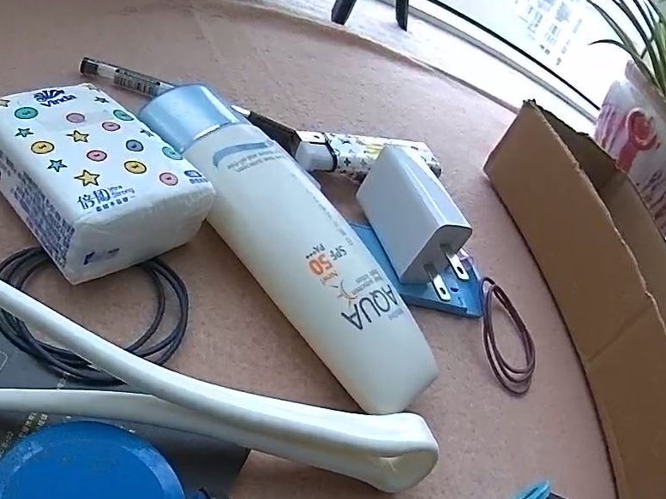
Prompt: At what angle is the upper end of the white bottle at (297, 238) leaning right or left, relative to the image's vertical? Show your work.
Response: Ends: upper (167, 85); lower (406, 407)
Result: left by 37 deg

